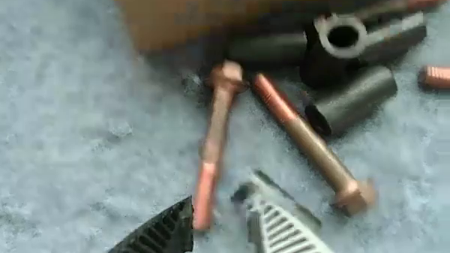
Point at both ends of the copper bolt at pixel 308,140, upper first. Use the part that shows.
254,77 and 366,208
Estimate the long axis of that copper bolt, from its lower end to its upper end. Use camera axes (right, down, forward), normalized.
[-0.58, -0.75, 0.33]
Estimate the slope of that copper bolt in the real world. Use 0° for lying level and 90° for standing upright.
8°
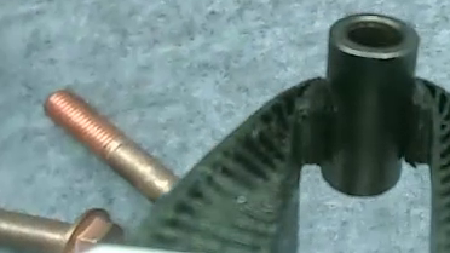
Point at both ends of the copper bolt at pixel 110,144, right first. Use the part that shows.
167,191 and 51,95
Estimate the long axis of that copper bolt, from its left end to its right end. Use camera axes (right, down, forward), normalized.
[0.74, 0.59, -0.32]
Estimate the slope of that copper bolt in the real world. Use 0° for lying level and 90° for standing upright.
5°
